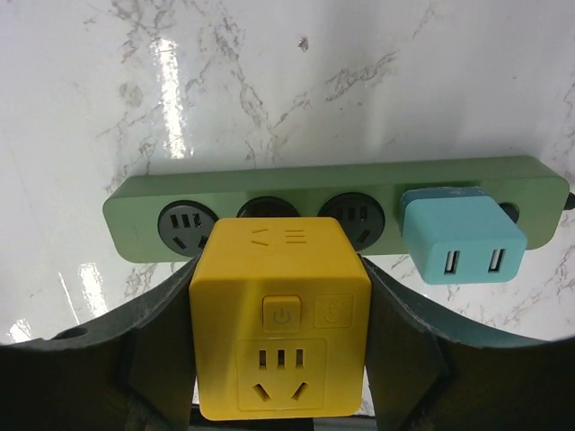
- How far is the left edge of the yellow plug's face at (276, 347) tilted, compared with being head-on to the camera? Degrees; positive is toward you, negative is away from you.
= 2
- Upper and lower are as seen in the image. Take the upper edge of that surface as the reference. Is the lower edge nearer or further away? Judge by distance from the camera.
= further away
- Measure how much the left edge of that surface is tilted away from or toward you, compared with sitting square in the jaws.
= toward me by 3 degrees
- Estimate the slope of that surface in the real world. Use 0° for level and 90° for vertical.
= 17 degrees
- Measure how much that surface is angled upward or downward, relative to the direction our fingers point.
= upward by 36 degrees
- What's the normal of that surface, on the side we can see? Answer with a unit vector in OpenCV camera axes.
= x=0.06, y=0.23, z=-0.97
